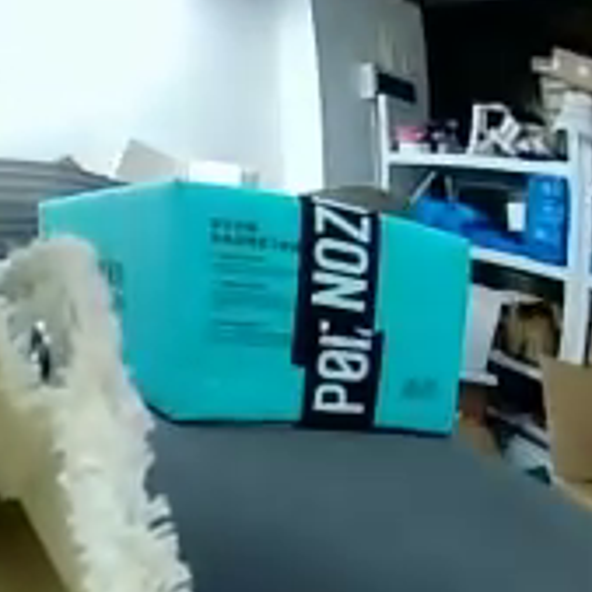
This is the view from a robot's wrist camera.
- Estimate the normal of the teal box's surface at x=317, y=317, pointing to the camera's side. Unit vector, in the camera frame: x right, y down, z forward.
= [0.51, 0.12, -0.85]
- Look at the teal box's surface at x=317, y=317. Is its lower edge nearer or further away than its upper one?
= further away
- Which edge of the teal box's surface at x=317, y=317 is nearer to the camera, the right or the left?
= left
